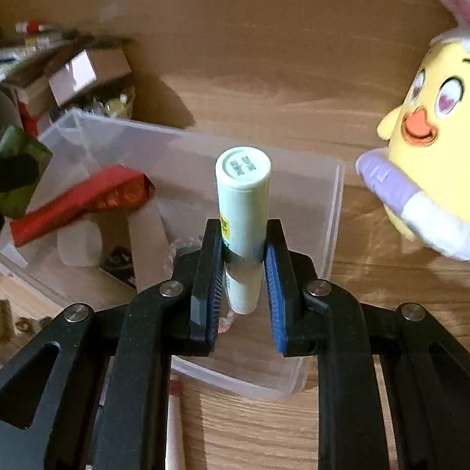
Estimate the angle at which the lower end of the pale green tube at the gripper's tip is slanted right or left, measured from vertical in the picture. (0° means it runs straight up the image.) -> Right by 1 degree
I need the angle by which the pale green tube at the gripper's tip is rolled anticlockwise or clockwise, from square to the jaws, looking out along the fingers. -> Anticlockwise by 2 degrees
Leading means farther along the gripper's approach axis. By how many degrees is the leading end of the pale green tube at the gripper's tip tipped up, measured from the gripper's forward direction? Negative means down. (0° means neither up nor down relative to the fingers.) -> -71
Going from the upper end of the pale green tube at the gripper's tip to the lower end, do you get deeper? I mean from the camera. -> Yes
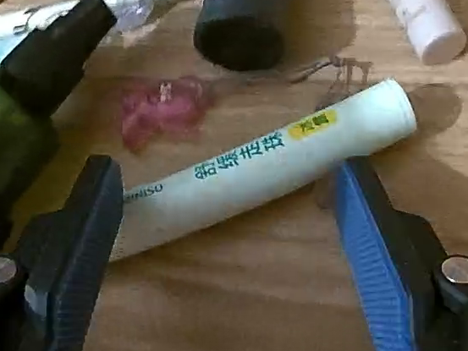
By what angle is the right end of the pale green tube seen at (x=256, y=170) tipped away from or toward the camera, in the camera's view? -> 0 degrees
